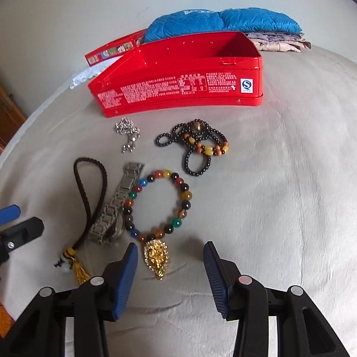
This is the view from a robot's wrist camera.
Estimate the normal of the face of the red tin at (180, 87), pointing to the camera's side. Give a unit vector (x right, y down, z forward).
[-0.20, 0.80, -0.57]
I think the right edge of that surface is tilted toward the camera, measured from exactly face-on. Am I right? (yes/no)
yes
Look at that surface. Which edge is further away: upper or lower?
lower
